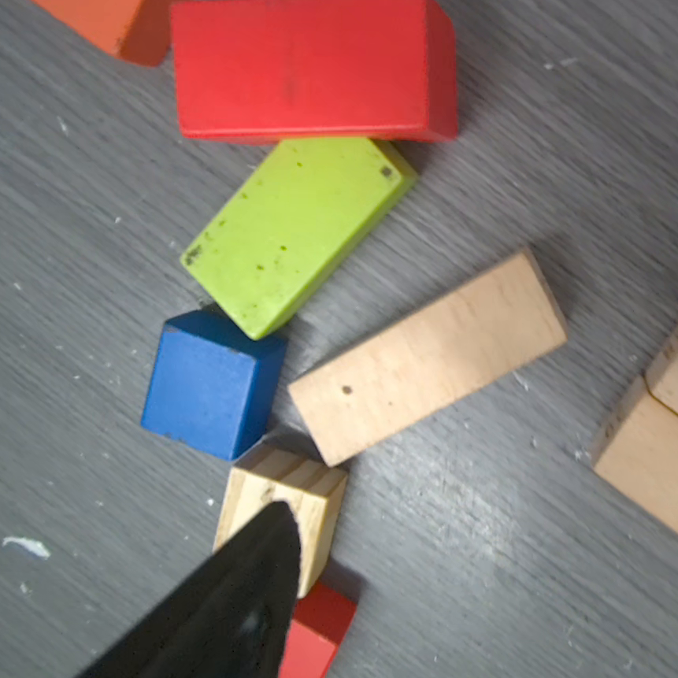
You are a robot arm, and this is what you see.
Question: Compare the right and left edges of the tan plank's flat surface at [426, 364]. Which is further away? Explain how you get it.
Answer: Normal (right, down, forward): [-0.42, 0.29, -0.86]
Result: the left edge

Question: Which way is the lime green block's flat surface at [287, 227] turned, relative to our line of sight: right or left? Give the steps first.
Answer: Normal (right, down, forward): [-0.41, 0.31, -0.86]
Result: left

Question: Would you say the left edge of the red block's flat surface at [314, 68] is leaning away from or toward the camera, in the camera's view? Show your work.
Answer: Normal (right, down, forward): [-0.44, 0.31, -0.84]
Result: away from the camera

